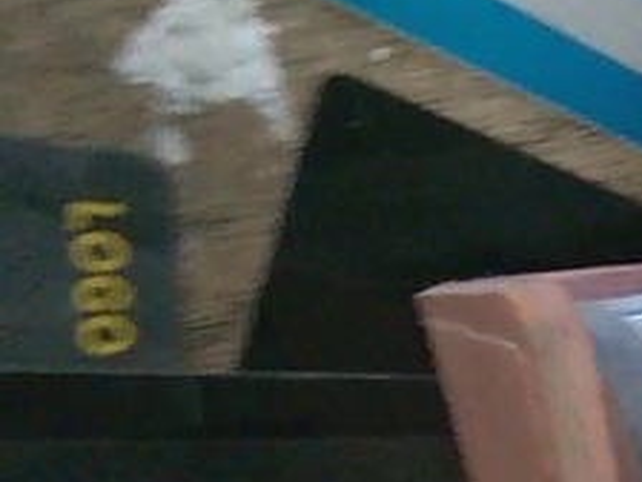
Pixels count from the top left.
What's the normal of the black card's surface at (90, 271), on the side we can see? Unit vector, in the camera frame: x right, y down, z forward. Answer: [0.12, -0.02, -0.99]
